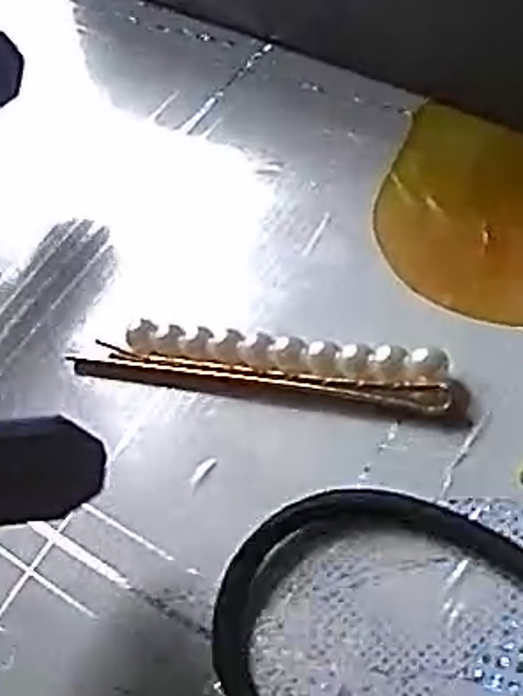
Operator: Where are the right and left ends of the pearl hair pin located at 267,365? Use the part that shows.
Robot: 466,382 and 70,345
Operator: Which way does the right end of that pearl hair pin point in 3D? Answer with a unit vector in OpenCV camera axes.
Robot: x=0.89, y=0.07, z=-0.46
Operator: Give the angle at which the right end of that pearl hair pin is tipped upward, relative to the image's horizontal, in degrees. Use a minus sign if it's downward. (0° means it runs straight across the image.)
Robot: -5
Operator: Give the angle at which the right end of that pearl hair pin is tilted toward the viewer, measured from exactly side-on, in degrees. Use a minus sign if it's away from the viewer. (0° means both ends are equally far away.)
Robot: 28
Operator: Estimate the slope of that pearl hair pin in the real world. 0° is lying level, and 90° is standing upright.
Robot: 1 degree
